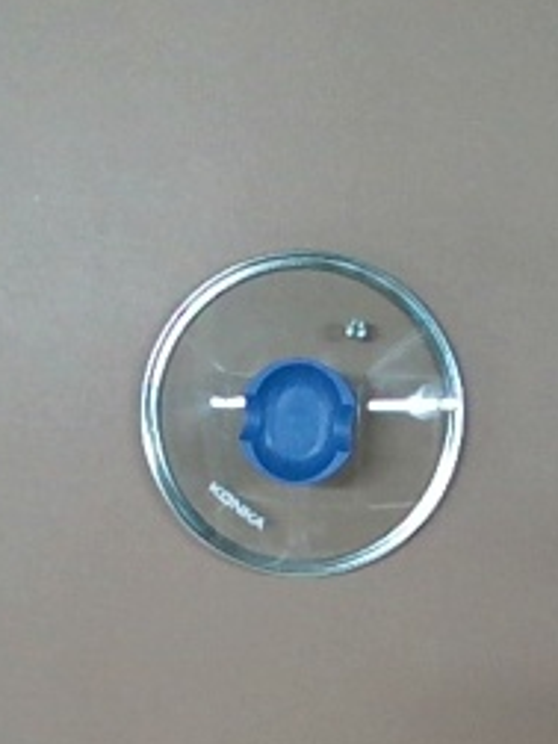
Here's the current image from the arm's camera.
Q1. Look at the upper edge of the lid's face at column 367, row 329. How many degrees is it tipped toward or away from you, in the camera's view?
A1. 4° away

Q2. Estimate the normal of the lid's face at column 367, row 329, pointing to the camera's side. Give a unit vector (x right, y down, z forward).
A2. [-0.05, -0.03, -1.00]

